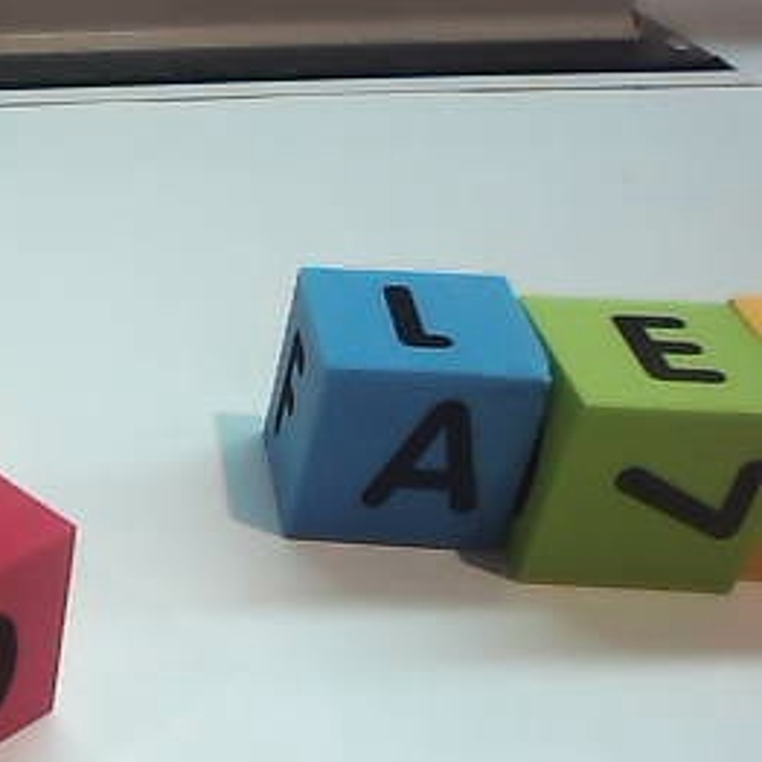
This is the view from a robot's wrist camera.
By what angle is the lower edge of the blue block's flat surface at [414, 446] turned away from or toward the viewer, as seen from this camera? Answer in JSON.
{"direction": "away", "degrees": 37}
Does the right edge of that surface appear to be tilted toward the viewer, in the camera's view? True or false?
false
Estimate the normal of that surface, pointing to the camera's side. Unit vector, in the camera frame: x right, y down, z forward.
(0.15, 0.56, -0.82)
